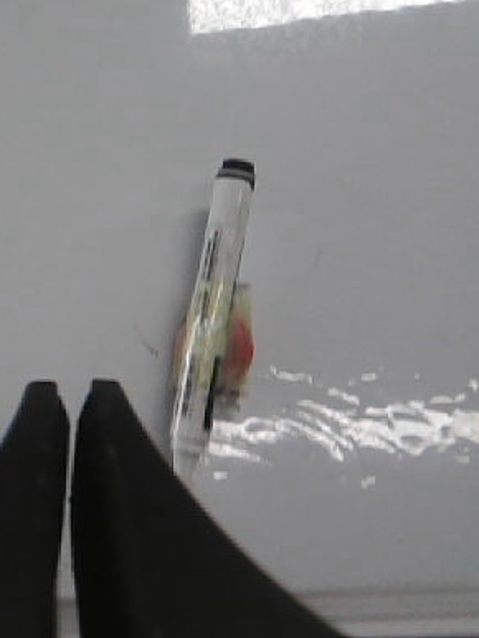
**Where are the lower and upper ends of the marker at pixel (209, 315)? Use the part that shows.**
(180, 478) and (237, 159)

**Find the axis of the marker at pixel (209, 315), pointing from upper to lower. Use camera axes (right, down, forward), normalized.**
x=-0.16, y=0.91, z=-0.38

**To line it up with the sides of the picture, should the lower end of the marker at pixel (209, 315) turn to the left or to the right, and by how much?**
Turn it to the right by 10°

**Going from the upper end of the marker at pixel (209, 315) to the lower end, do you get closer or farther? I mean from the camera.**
Closer

